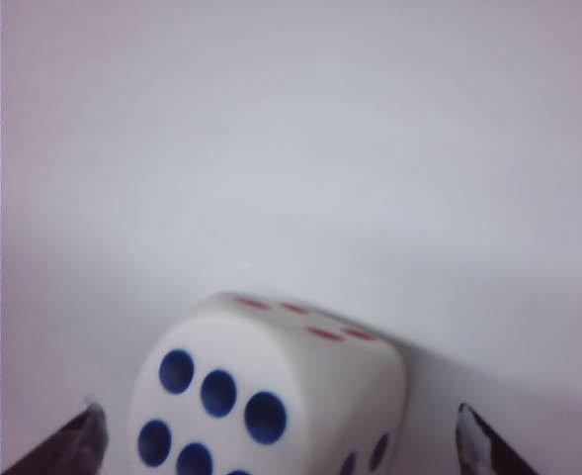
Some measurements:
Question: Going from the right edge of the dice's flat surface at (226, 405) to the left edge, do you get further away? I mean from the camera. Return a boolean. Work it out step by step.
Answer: Normal (right, down, forward): [-0.50, -0.28, -0.82]
Result: true

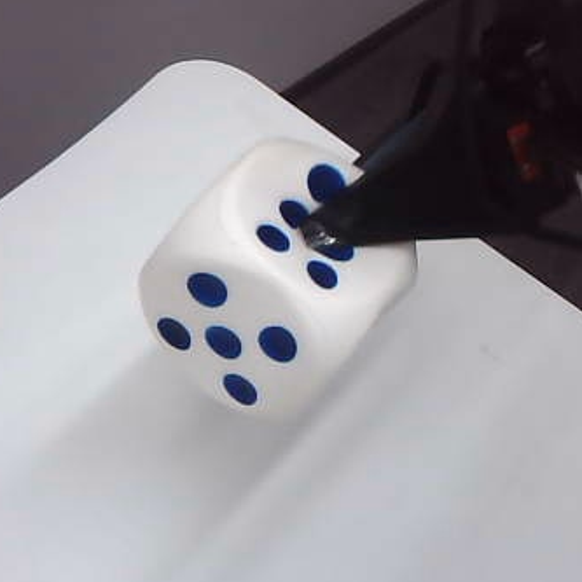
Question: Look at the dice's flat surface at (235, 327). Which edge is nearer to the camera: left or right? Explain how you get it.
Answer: Normal (right, down, forward): [-0.46, 0.52, -0.72]
Result: right

